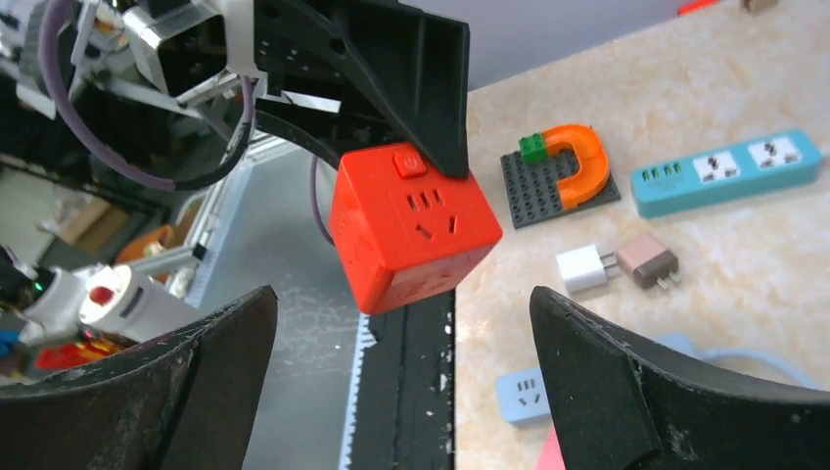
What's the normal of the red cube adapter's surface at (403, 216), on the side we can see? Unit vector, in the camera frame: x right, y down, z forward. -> x=0.27, y=-0.43, z=-0.86
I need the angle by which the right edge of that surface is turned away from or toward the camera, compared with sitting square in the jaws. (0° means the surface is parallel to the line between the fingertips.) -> Away by 15°.
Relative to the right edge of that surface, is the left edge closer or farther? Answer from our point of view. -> Closer.
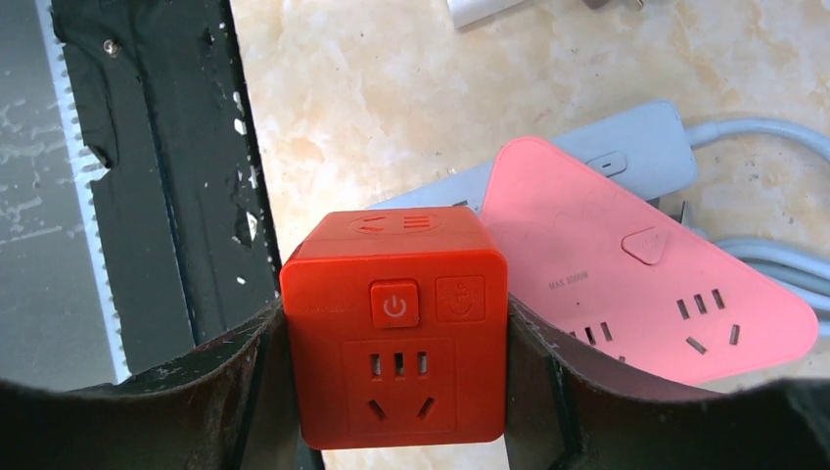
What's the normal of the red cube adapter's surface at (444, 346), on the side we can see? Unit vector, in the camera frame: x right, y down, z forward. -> x=0.02, y=0.23, z=-0.97
